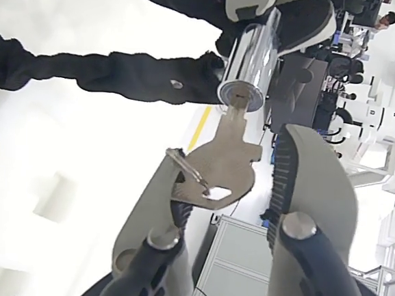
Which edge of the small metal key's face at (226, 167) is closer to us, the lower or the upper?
the lower edge
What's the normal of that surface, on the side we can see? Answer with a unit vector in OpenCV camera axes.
x=-0.06, y=-0.59, z=-0.80
